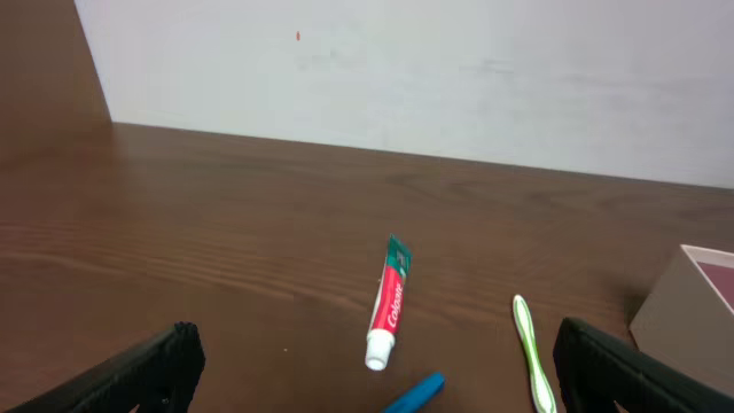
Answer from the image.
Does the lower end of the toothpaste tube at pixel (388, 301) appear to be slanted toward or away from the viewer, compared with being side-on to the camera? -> Toward
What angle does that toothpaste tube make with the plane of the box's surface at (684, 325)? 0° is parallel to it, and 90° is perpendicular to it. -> 2°
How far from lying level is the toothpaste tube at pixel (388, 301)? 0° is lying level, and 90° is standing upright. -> 0°
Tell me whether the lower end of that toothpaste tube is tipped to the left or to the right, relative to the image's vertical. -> Left
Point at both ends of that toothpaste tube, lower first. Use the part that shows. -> (373, 369) and (403, 238)
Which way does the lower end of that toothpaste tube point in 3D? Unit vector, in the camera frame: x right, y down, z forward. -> (-0.21, 0.51, -0.84)
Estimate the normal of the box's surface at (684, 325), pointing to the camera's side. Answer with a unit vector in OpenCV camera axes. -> (-0.97, -0.15, 0.20)
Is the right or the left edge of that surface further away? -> Left
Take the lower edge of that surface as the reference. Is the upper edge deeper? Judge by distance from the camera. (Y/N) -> Y
